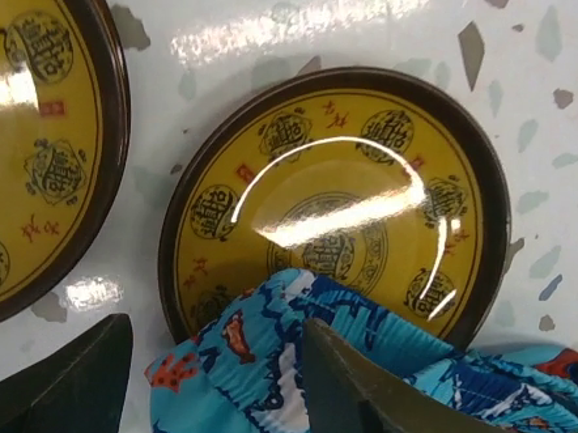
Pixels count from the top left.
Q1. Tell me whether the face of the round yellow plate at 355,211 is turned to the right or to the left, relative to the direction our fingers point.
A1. Right.

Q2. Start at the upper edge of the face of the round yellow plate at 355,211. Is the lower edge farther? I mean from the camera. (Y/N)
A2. Y

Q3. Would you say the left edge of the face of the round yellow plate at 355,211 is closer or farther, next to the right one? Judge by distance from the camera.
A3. Closer.

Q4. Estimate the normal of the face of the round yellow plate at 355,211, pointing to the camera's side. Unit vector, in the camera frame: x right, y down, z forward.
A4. [0.28, 0.25, -0.93]

